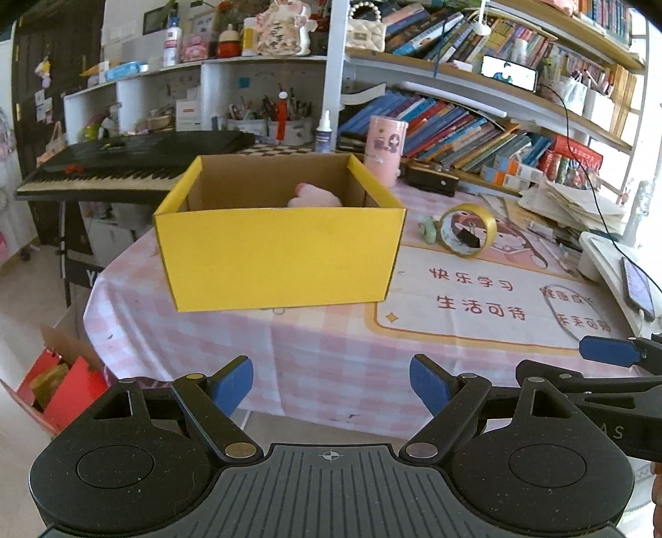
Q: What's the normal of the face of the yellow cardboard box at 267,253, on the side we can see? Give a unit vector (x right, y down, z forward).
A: [0.18, 0.59, -0.79]
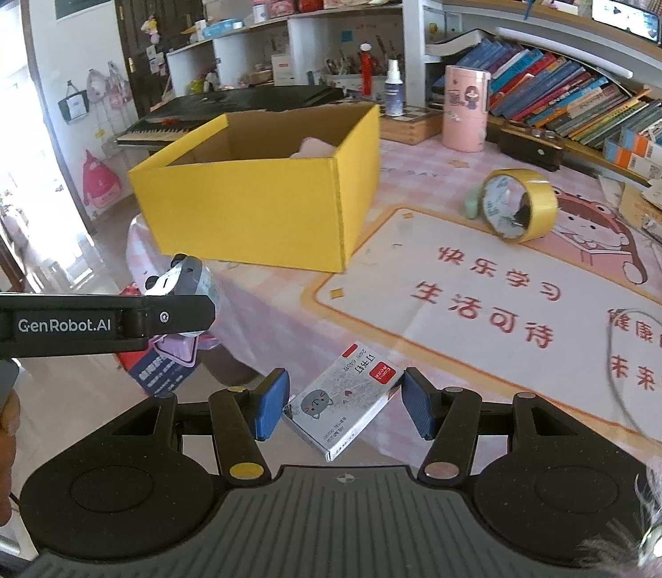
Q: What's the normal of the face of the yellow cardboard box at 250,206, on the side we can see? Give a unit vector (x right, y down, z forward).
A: [-0.26, 0.69, -0.67]
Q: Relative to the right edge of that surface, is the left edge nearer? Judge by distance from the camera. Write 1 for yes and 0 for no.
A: 0
